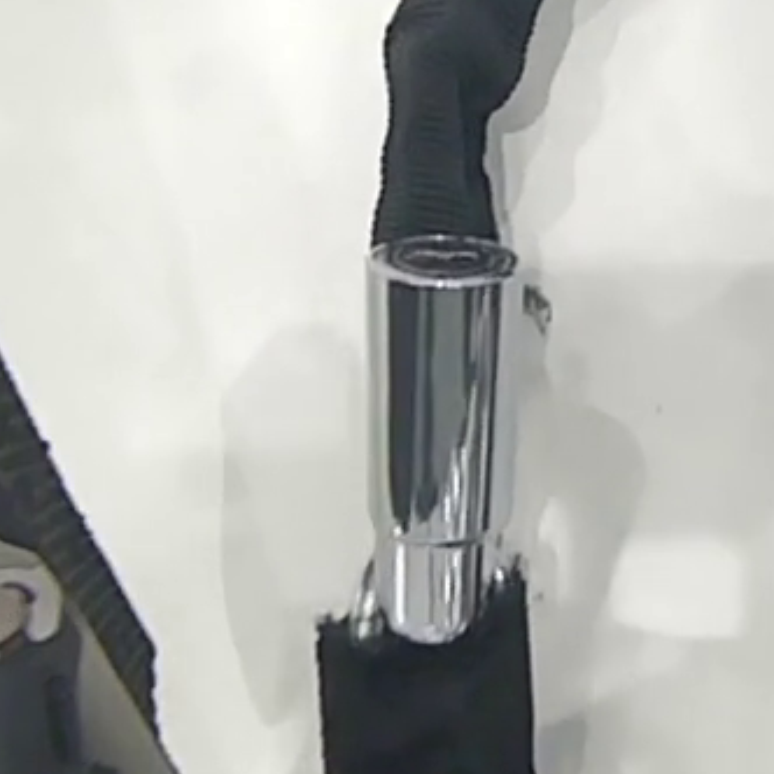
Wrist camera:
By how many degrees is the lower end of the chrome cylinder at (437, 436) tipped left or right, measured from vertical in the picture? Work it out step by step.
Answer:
Ends: lower (434, 642); upper (441, 237)
Result: Left by 1 degree
